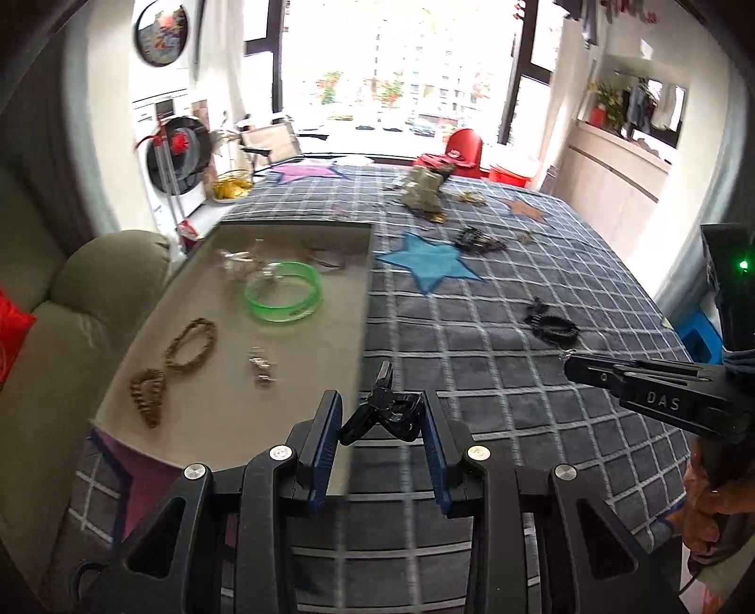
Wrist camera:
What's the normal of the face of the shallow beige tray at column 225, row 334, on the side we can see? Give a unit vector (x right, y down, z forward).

x=0.08, y=-0.71, z=-0.70

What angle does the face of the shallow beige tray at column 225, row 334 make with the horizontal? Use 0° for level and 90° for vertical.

1°

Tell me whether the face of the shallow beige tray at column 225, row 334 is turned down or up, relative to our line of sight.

up

